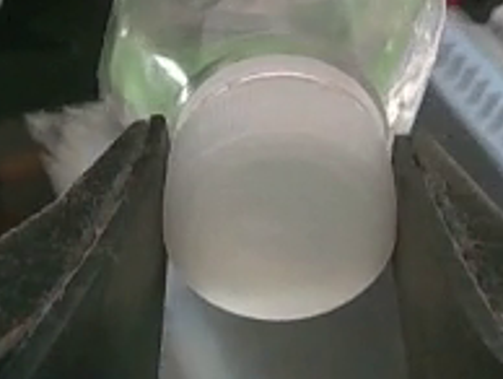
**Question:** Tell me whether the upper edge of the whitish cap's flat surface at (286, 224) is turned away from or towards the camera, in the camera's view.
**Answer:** towards the camera

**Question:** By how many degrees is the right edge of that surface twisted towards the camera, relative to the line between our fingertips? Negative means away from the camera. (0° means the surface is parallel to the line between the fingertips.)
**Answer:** -2

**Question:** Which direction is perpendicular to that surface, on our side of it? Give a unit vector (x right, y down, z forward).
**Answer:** (-0.01, 0.51, -0.86)

